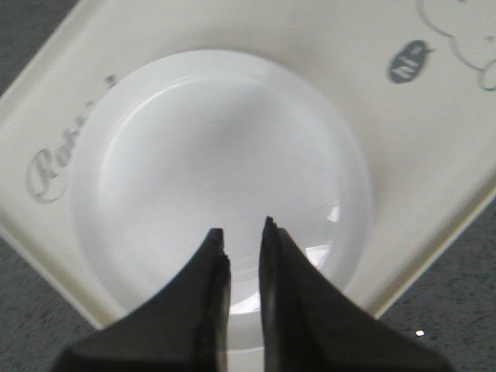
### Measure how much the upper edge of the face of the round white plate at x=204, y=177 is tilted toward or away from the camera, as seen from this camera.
toward by 1°

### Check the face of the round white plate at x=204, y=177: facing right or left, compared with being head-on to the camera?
left

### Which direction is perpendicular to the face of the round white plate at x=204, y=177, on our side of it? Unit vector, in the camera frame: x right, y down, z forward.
x=-0.10, y=0.03, z=-0.99

